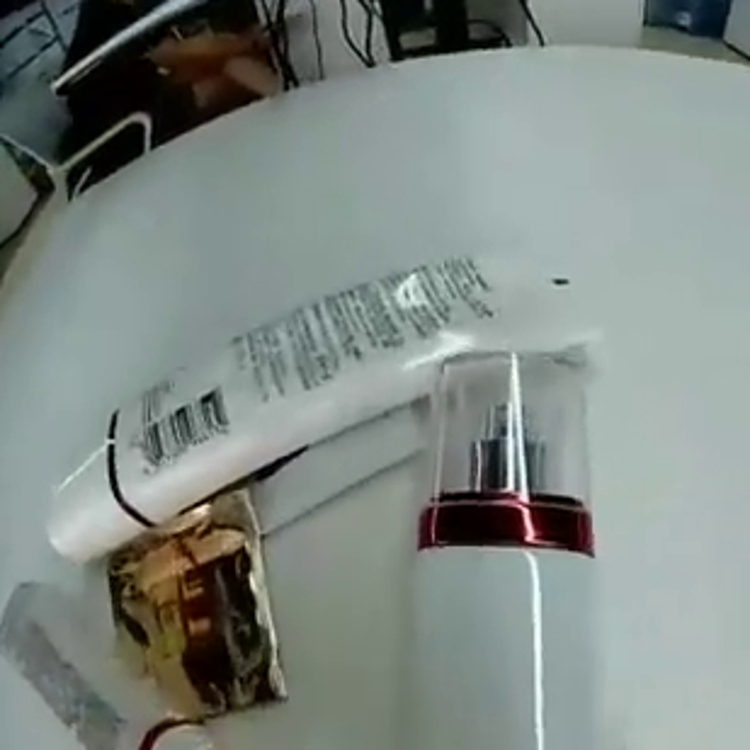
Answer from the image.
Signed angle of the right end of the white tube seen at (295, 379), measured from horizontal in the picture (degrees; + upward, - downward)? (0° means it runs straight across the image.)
27
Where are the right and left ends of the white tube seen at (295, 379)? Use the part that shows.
(571, 275) and (49, 537)
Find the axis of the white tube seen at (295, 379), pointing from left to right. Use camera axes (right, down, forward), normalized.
x=0.91, y=-0.39, z=0.11
